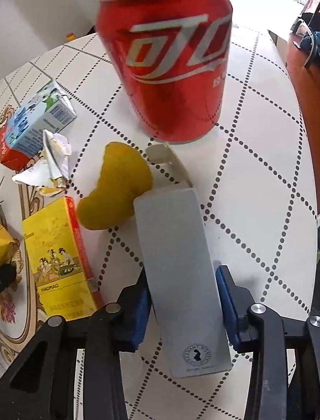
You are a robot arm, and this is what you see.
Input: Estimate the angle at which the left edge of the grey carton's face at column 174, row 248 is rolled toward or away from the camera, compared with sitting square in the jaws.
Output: 3° away from the camera
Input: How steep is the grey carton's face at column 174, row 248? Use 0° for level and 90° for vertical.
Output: 2°
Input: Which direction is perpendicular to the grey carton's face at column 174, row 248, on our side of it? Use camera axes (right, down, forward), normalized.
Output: x=-0.18, y=-0.14, z=-0.97
